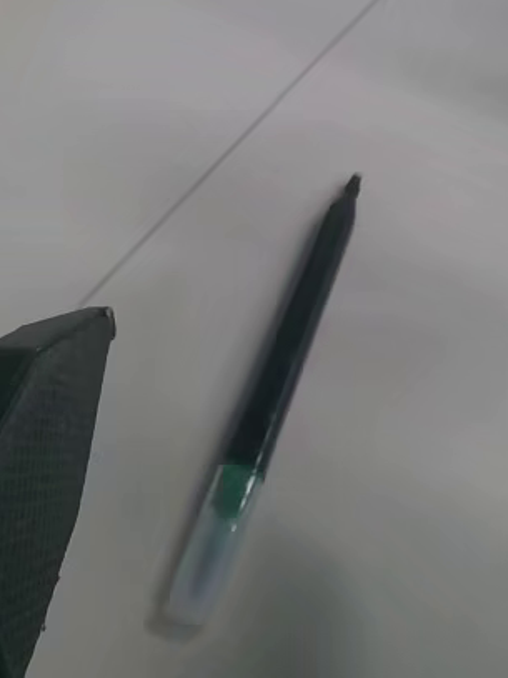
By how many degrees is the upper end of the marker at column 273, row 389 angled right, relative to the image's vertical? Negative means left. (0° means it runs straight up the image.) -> 21
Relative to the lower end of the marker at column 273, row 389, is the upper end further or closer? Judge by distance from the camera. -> Further
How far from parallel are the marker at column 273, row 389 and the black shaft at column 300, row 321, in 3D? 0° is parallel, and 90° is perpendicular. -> 2°
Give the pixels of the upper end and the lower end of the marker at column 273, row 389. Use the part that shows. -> column 356, row 174 and column 181, row 625
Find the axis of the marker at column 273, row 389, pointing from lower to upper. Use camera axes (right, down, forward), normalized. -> (0.35, -0.81, 0.47)
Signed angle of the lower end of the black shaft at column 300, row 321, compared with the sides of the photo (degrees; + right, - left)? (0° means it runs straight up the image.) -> -22
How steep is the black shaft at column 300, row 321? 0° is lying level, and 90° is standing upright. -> 2°
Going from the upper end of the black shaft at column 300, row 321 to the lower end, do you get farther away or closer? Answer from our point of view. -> Closer
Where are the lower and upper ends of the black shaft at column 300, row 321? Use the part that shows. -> column 240, row 469 and column 359, row 175
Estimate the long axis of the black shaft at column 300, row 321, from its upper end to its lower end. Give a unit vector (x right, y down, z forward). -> (-0.35, 0.79, -0.51)
